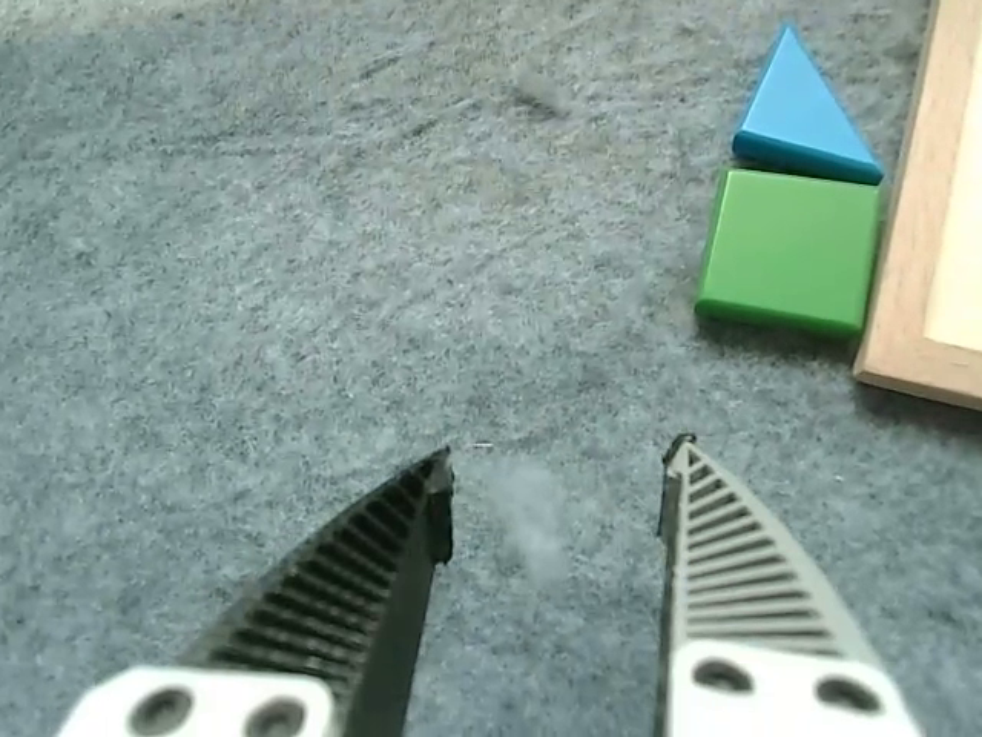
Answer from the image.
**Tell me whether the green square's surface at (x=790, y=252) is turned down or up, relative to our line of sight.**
up

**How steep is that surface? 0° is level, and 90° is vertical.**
1 degree

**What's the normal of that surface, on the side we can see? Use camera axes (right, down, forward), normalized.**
[-0.20, -0.25, -0.95]

